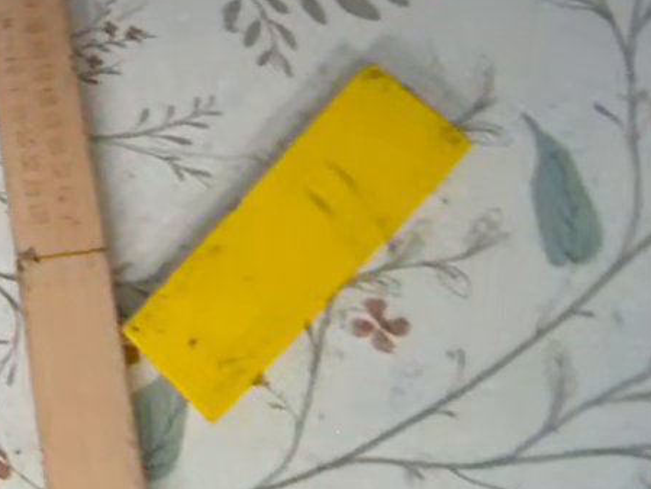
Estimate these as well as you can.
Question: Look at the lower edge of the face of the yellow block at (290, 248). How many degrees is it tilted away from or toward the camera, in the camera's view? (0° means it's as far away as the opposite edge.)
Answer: toward by 5 degrees

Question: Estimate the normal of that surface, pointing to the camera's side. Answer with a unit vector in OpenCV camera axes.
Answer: (0.14, -0.09, -0.99)

